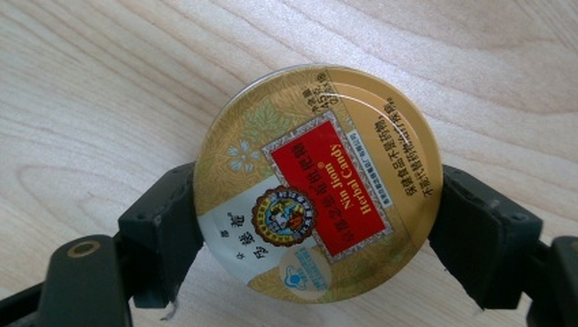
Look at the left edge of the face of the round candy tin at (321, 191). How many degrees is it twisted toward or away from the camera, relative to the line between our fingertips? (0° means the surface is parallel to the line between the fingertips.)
2 deg toward
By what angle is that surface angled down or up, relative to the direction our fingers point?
3 deg up
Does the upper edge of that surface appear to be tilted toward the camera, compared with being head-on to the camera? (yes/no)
Yes
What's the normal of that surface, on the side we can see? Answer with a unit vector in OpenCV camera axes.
[0.04, 0.26, -0.96]
